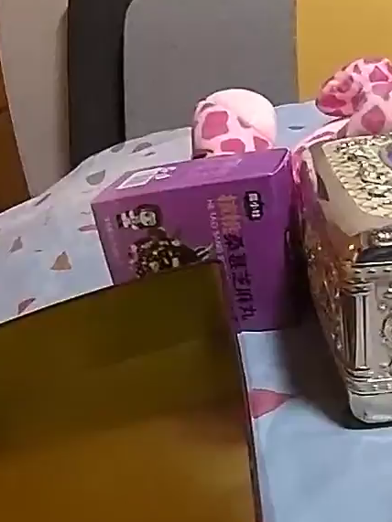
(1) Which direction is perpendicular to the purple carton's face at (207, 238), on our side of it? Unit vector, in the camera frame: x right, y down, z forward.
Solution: x=-0.27, y=0.42, z=-0.87
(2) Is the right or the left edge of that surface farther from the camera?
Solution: the left edge
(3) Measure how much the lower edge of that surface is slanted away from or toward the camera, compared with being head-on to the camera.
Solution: 23 degrees away from the camera
